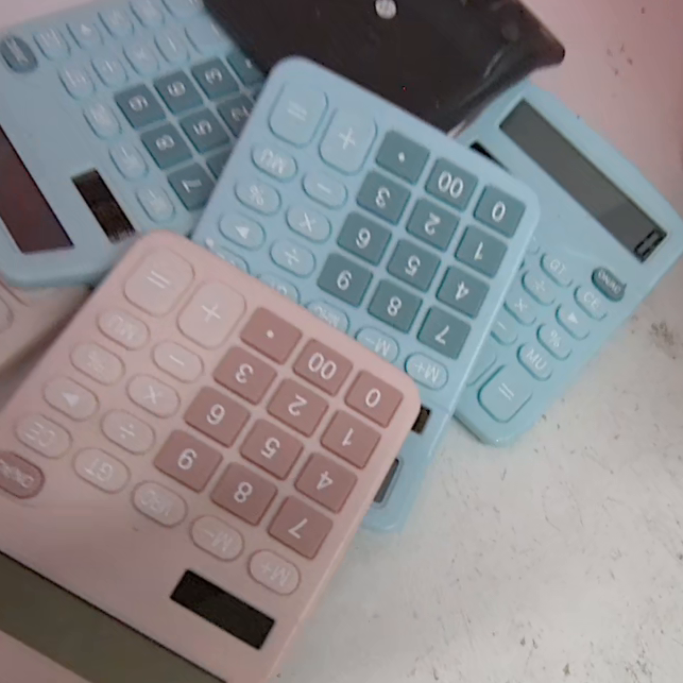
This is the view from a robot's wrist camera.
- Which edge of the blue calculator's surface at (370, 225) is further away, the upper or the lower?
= Upper.
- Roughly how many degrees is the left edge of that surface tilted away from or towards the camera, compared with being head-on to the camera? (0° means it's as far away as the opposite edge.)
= Away by 1 deg.
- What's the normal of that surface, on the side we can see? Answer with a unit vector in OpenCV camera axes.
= [-0.06, -0.12, -0.99]
